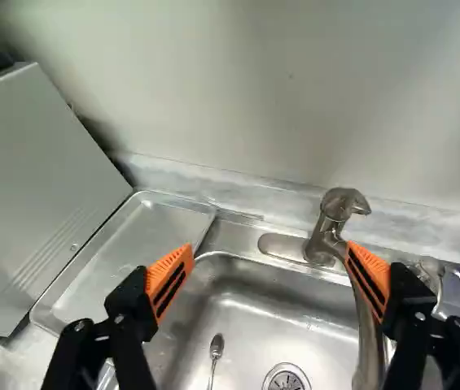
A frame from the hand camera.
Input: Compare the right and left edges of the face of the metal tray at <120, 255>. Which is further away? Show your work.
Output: Normal (right, down, forward): x=-0.12, y=-0.66, z=-0.74
Result: Left.
